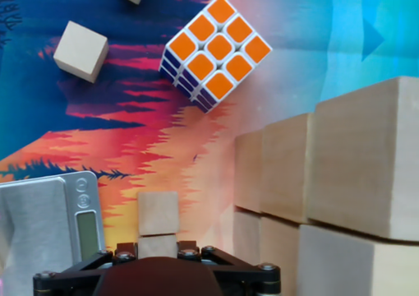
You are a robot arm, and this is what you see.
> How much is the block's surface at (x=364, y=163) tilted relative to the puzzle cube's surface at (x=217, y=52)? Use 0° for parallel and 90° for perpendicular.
89°
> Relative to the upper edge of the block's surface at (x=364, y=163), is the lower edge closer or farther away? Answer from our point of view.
closer
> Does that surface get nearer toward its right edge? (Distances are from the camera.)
yes
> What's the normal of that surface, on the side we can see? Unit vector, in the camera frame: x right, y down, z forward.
(-0.97, -0.09, -0.24)
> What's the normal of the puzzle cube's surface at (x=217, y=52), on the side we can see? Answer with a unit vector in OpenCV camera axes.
(0.23, -0.06, -0.97)
